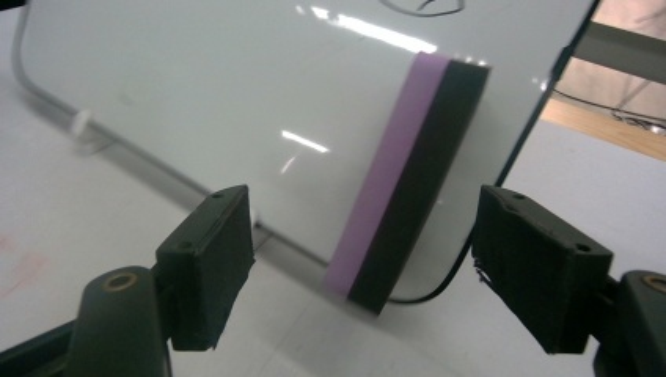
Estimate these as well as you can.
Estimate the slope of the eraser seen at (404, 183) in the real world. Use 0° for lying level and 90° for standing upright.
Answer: 45 degrees
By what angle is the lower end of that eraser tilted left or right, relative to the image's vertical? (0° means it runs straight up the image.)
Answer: 23 degrees left
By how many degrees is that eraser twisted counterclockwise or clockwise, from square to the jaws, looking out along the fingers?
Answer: 22 degrees clockwise
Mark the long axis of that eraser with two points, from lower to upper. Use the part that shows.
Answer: (354, 303) and (457, 56)
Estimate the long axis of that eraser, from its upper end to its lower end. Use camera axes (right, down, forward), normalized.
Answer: (-0.37, 0.92, 0.08)
